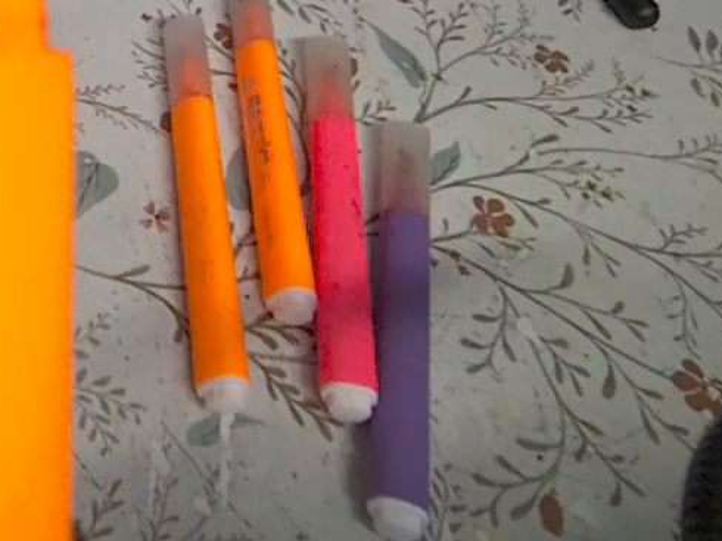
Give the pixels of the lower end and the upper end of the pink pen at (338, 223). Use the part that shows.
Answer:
(351, 422) and (325, 36)
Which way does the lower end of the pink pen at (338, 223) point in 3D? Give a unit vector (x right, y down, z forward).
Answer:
x=0.03, y=0.85, z=-0.53
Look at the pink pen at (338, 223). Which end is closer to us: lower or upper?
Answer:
lower
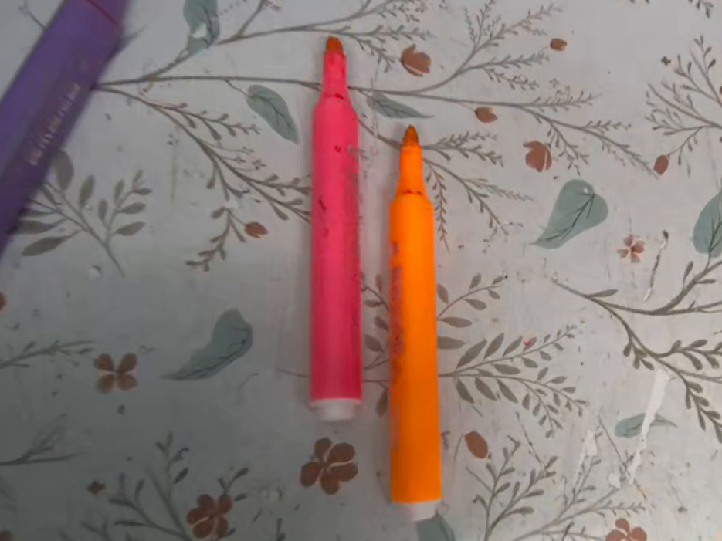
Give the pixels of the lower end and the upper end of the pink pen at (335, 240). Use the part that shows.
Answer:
(335, 421) and (335, 38)
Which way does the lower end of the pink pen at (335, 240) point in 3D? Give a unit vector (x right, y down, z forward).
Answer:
x=-0.01, y=0.96, z=-0.29
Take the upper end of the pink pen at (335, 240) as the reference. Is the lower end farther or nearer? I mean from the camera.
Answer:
nearer
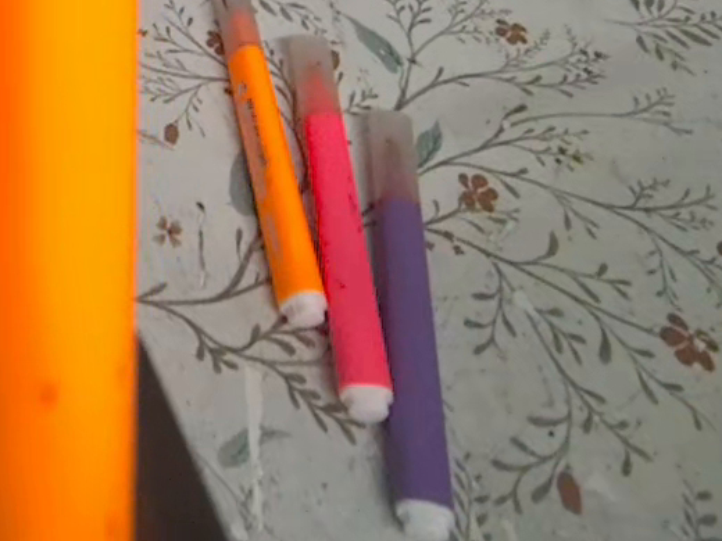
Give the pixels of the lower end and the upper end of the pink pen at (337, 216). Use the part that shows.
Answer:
(371, 422) and (306, 35)
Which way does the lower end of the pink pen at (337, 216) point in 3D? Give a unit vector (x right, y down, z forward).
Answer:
x=0.11, y=0.87, z=-0.48
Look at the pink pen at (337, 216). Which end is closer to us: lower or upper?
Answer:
lower
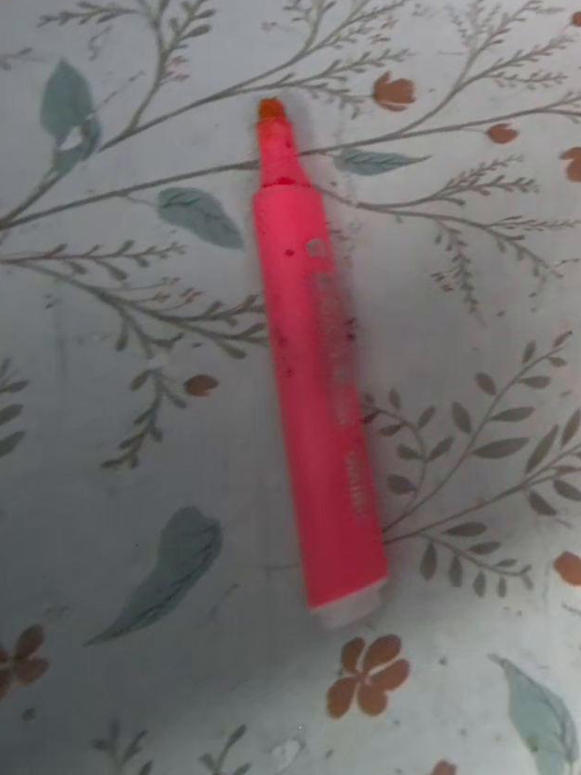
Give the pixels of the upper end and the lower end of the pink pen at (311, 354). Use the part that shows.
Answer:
(271, 99) and (353, 618)
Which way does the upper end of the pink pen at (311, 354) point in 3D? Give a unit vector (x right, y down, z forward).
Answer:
x=-0.19, y=-0.97, z=0.16
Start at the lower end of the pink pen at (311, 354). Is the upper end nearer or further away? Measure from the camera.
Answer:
further away
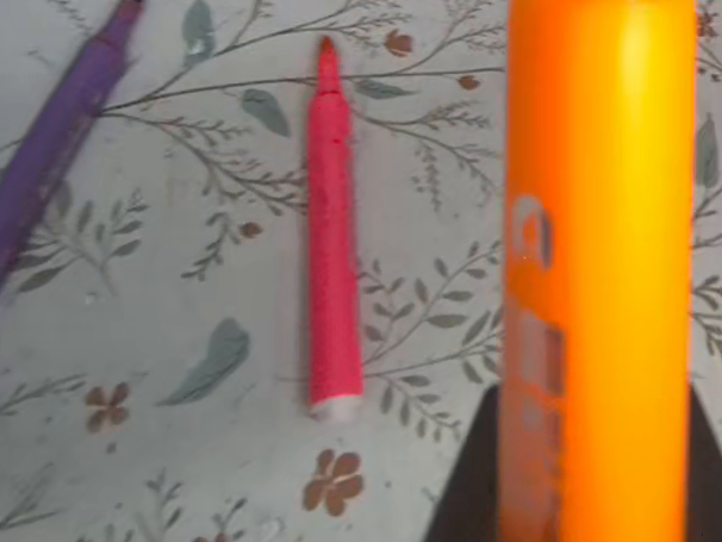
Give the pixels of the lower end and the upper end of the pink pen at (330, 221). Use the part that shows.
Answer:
(335, 424) and (326, 38)
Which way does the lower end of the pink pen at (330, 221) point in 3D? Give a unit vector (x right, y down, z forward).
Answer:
x=0.09, y=0.96, z=-0.27
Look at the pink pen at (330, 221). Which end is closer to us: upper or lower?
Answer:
lower
